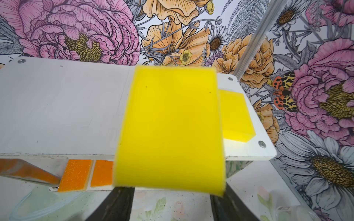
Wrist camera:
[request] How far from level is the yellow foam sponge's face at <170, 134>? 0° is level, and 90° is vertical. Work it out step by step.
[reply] Normal (right, down, forward): (0.02, -0.35, -0.94)
Up: (0.14, -0.62, -0.77)
Result: 20 degrees.
